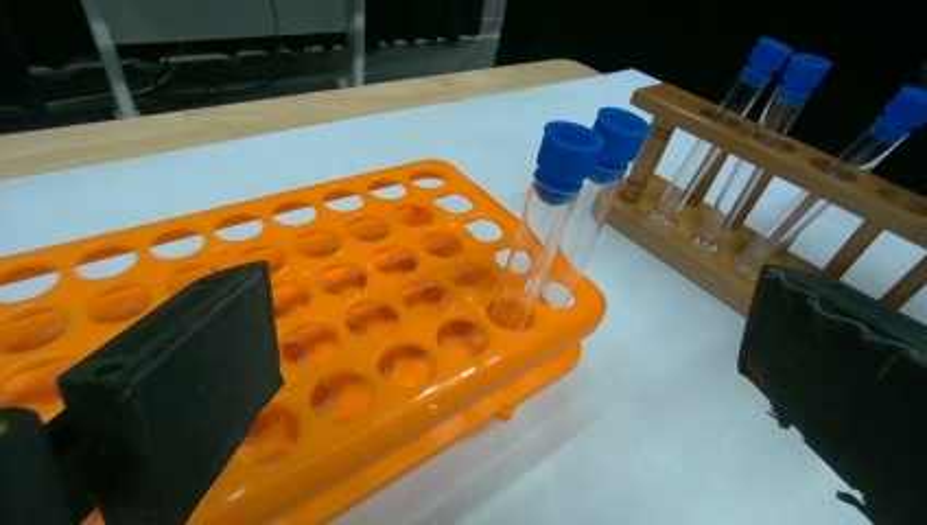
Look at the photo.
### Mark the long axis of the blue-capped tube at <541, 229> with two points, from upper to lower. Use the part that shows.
<578, 124> and <506, 329>

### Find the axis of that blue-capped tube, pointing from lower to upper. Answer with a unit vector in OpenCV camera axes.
x=0.14, y=-0.68, z=-0.72

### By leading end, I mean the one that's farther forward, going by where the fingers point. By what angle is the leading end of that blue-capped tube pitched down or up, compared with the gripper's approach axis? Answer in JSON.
{"direction": "down", "degrees": 62}

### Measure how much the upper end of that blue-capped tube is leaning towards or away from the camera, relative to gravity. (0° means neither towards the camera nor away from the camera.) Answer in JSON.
{"direction": "towards", "degrees": 5}

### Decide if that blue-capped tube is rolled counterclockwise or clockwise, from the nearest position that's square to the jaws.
Clockwise.

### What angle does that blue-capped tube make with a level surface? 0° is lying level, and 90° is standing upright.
85 degrees.

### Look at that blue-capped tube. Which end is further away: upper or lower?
Lower.

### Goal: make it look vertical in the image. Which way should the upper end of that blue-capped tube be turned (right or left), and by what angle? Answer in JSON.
{"turn": "left", "degrees": 19}

